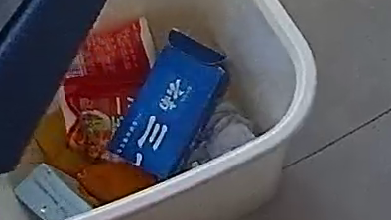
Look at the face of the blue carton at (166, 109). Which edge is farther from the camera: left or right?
left
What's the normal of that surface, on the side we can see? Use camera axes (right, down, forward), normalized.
(-0.23, -0.19, -0.95)
